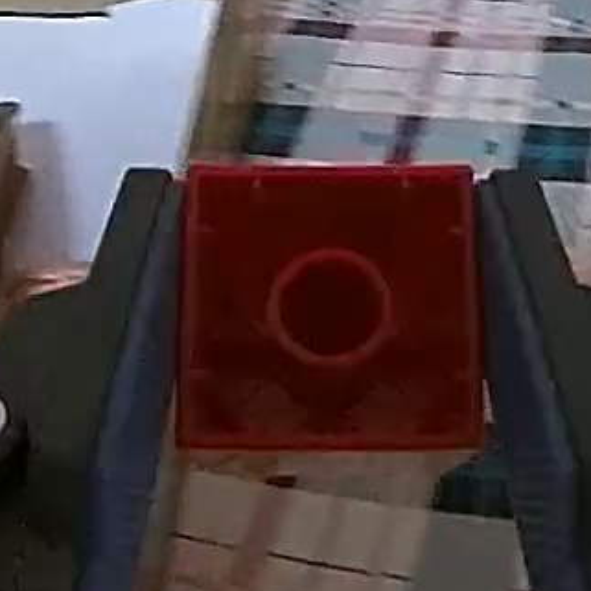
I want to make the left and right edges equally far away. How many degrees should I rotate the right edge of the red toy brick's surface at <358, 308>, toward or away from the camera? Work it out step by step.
Normal (right, down, forward): [0.00, -0.11, -0.99]
Result: Turn it 3 deg toward the camera.
